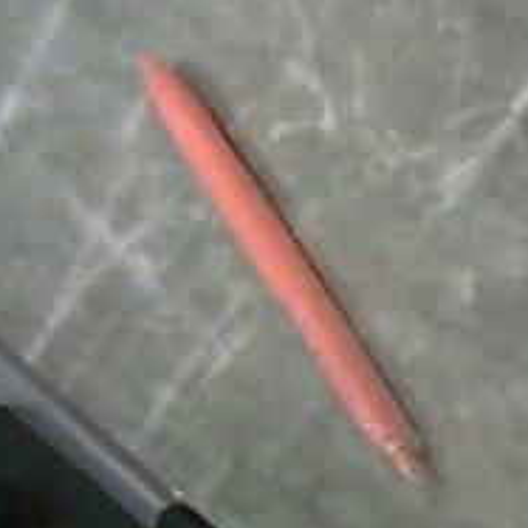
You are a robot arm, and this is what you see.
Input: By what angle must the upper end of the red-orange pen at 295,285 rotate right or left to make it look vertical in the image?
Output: turn it 33 degrees right
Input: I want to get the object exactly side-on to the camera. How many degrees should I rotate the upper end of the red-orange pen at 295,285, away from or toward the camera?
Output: turn it 41 degrees toward the camera
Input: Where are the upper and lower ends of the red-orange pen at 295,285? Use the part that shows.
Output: 145,57 and 420,479
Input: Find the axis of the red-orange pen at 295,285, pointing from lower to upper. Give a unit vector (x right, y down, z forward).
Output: x=-0.33, y=-0.68, z=0.65
